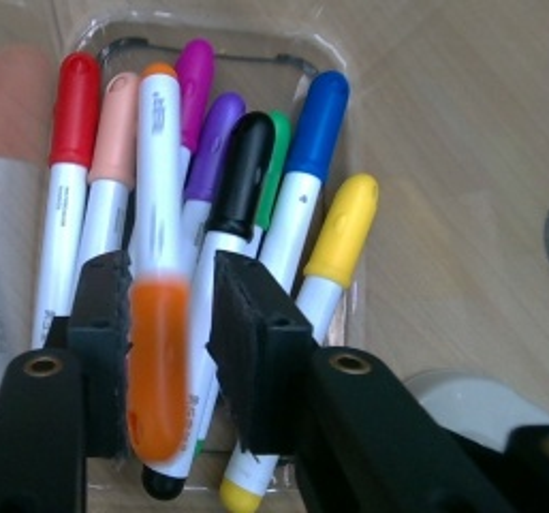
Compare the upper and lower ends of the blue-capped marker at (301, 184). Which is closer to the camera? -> Lower
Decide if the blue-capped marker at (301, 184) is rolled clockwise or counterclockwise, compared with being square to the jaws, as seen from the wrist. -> Clockwise
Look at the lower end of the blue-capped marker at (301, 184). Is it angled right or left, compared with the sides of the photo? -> Left
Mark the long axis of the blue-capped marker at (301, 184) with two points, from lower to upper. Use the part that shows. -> (272, 287) and (334, 71)
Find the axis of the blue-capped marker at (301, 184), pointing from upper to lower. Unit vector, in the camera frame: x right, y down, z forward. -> [-0.26, 0.93, -0.26]
